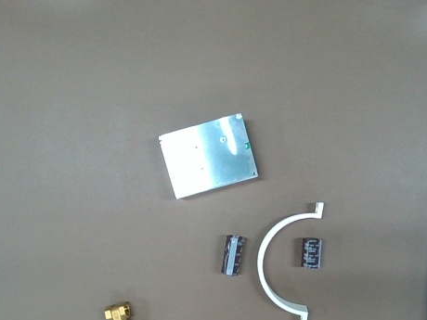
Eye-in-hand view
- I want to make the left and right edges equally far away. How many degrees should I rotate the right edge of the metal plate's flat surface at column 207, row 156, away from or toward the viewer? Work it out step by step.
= Normal (right, down, forward): x=-0.06, y=-0.06, z=-1.00
Result: turn it away from the viewer by 4 degrees
